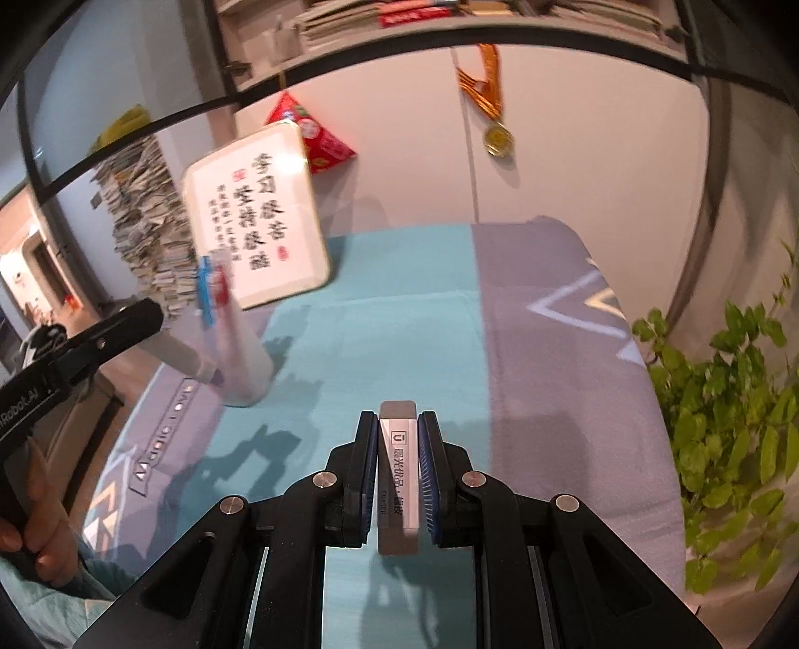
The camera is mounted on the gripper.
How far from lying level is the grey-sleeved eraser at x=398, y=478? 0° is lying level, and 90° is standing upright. 26°
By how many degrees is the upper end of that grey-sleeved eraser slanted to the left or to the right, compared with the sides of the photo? 0°
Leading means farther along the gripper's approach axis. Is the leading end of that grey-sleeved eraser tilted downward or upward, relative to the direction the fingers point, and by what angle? 56° up
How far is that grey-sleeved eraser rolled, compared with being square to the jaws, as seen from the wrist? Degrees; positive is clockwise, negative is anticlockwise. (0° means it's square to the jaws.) 0
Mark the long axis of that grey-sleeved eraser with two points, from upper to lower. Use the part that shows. x=398, y=401 and x=398, y=555
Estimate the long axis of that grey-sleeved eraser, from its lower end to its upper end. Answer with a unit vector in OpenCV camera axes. x=0.00, y=-0.93, z=0.38
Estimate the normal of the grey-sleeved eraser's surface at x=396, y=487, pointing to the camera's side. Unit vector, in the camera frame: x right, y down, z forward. x=0.02, y=-0.38, z=-0.92
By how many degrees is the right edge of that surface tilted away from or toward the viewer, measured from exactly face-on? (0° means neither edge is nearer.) 1° away
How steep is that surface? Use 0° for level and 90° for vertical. 28°
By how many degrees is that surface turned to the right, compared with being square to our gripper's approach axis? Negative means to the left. 1
